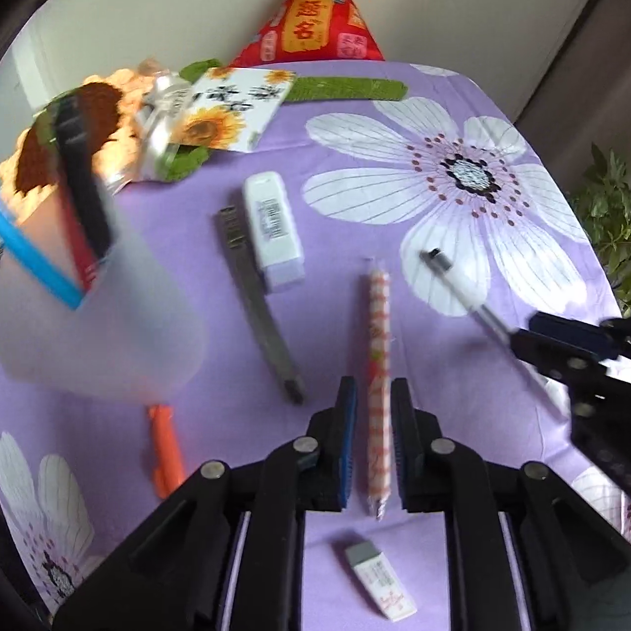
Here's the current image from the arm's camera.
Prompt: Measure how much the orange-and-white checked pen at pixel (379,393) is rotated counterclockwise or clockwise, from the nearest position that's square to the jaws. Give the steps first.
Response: Ends: upper (379,265); lower (379,519)
Axis, lower to upper (right, down, forward): (0.08, -0.94, 0.34)
Fingers: (0.19, -0.28, 0.94)
Result: 0°

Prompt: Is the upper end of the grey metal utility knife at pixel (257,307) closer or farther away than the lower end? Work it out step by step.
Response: Ends: upper (225,207); lower (298,404)
Axis, lower to upper (right, down, forward): (-0.40, -0.88, 0.26)
Result: farther away

